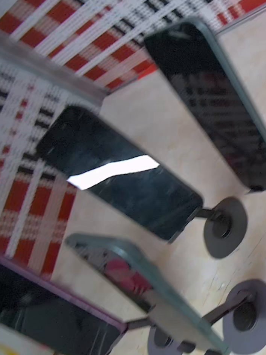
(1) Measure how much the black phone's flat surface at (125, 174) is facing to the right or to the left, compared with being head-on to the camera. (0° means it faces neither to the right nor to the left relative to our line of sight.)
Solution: left by 30°
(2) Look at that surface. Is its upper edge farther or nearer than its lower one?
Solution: nearer
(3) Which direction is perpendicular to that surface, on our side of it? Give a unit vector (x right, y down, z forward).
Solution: [-0.47, 0.21, -0.86]
